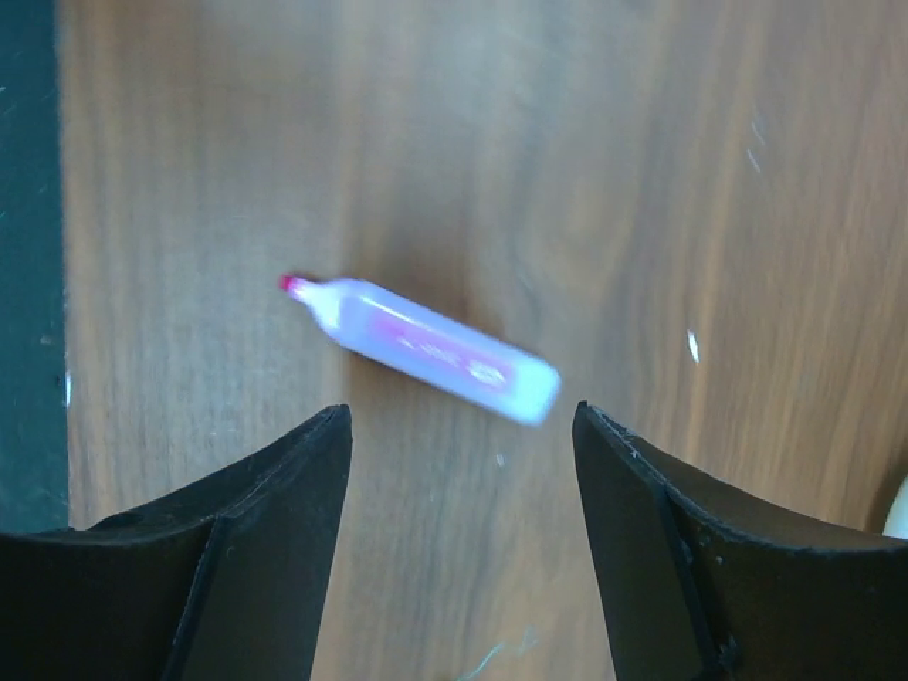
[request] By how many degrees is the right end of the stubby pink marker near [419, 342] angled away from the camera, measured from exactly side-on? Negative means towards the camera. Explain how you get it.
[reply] Ends: right [552, 403]; left [281, 279]
Axis, left to right (right, down, forward): x=0.89, y=0.41, z=0.18
Result: 8
